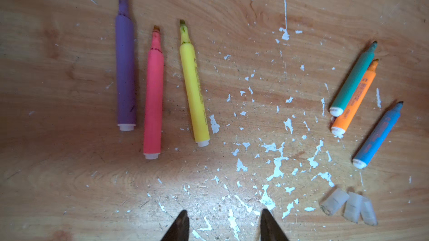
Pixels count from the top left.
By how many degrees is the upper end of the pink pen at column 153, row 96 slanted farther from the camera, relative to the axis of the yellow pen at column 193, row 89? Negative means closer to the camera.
-3
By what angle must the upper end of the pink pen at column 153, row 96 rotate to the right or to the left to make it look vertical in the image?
turn it left by 2°
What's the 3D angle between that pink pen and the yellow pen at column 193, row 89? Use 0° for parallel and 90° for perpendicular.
13°
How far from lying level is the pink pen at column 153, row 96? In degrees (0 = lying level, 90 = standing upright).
1°
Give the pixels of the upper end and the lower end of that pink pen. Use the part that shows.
column 156, row 25 and column 151, row 159
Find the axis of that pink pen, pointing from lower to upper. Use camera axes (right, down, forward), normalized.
x=0.04, y=-1.00, z=0.05
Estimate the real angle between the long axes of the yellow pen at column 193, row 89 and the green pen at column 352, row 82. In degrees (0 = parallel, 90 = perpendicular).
48°
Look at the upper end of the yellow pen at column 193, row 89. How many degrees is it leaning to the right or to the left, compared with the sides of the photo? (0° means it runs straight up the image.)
left by 10°
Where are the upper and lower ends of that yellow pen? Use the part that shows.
column 181, row 19 and column 203, row 146
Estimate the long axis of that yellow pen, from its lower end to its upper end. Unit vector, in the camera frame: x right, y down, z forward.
x=-0.18, y=-0.98, z=0.03
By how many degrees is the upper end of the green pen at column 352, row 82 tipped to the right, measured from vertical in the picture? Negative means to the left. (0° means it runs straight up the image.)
30
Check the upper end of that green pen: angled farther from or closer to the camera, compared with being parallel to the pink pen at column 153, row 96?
farther
